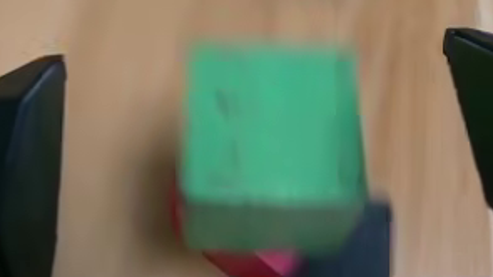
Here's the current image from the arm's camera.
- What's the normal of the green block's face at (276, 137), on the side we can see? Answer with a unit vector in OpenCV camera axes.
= [0.10, -0.39, -0.92]
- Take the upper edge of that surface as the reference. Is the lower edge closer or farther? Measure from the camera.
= Closer
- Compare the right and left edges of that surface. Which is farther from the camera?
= Right
